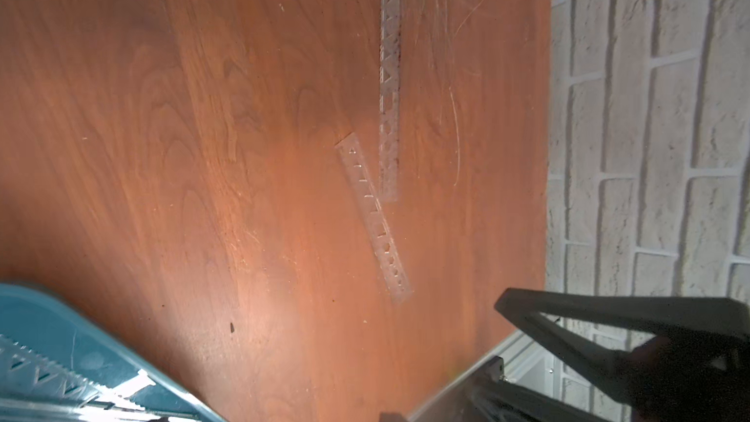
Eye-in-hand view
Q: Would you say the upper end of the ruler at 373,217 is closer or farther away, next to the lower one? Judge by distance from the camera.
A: Closer.
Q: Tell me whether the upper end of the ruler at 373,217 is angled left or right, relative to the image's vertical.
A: Left.
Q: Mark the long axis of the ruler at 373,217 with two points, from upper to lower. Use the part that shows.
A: 343,136 and 403,300
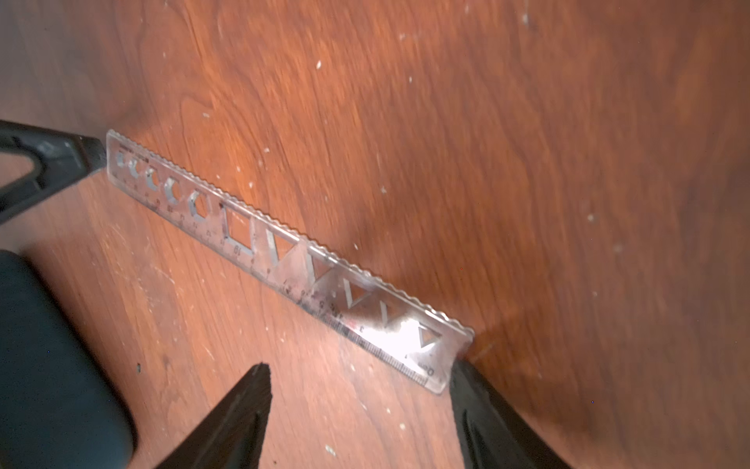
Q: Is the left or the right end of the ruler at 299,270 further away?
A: The left end.
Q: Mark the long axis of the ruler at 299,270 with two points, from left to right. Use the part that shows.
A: 98,144 and 461,370
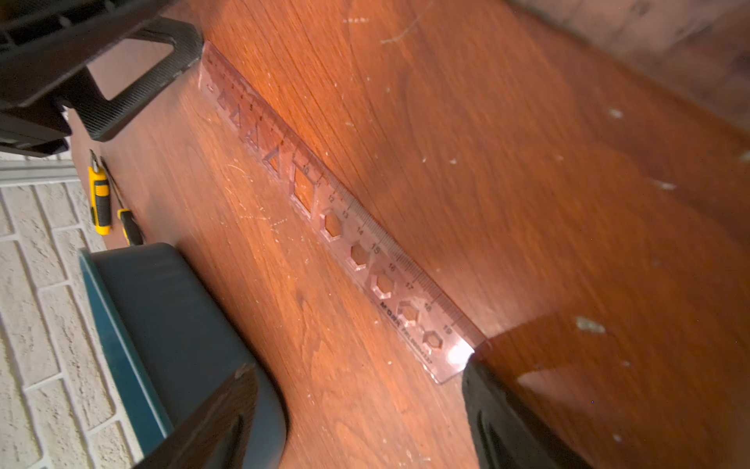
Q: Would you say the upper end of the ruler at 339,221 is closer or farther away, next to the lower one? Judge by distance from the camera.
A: Farther away.
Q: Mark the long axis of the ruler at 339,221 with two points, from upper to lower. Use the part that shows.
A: 193,53 and 465,366
